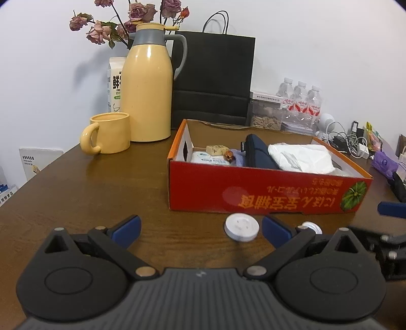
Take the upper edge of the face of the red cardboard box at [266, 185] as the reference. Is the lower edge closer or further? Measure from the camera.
further
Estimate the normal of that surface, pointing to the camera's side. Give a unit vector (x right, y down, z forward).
(0.00, 0.47, -0.88)
